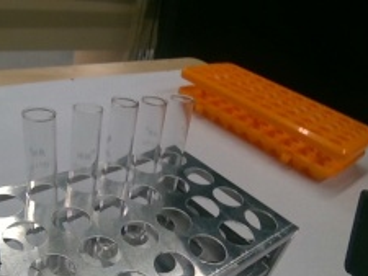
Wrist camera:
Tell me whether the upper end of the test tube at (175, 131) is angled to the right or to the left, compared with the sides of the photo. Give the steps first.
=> Ends: upper (181, 95); lower (169, 166)
Result: Right
